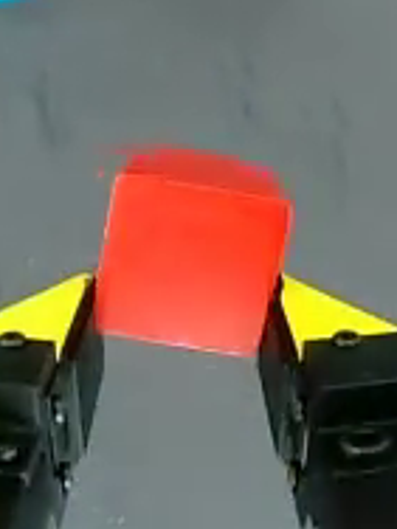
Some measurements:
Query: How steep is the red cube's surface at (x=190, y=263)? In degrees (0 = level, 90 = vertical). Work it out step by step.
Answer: Normal (right, down, forward): x=0.00, y=0.27, z=-0.96
Up: x=0.11, y=0.19, z=-0.98
Result: 8 degrees.
